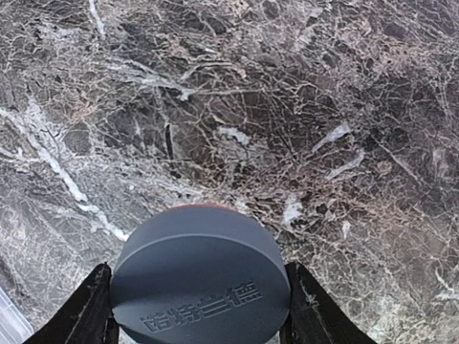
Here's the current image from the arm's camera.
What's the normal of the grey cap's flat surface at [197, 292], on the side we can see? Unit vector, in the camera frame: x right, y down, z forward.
(0.07, 0.29, -0.95)

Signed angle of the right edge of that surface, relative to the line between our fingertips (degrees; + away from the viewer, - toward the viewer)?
-1

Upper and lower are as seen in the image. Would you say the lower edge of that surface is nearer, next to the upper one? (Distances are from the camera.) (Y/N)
N

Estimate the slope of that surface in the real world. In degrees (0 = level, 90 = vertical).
13°

